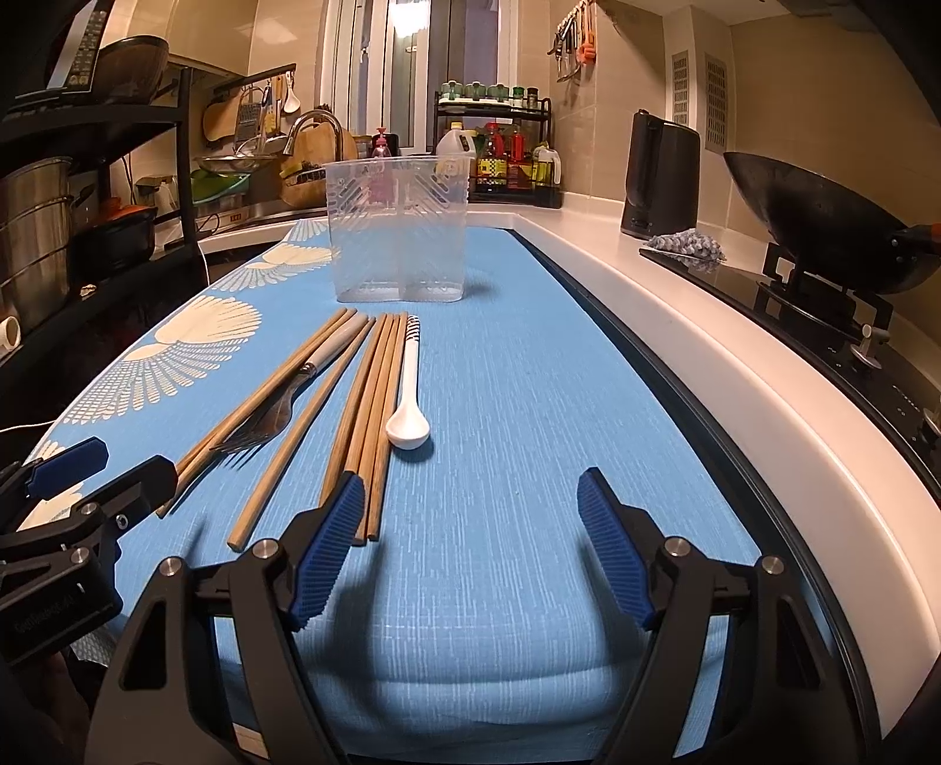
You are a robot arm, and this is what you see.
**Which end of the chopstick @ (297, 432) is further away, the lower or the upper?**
The upper end.

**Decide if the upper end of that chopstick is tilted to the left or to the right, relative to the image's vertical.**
To the right.

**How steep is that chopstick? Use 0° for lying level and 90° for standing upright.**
1 deg.

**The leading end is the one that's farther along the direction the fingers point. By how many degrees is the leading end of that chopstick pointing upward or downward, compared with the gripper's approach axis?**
Upward by 17 deg.

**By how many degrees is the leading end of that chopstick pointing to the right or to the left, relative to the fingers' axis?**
To the right by 2 deg.

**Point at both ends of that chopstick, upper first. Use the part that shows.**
(373, 319) and (233, 549)

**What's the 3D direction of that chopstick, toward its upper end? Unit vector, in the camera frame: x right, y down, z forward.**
x=0.04, y=-0.52, z=0.85

